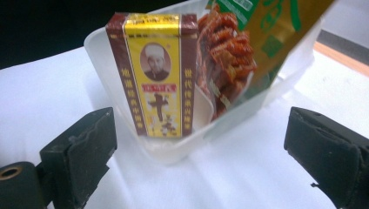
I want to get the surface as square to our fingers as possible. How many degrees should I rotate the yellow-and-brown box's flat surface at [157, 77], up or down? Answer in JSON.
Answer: {"turn": "up", "degrees": 26}
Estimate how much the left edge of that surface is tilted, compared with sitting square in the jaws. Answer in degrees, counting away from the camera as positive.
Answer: 0
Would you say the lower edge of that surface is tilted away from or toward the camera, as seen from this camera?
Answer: away
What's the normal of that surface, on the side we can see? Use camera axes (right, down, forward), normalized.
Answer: (0.00, 0.70, -0.71)
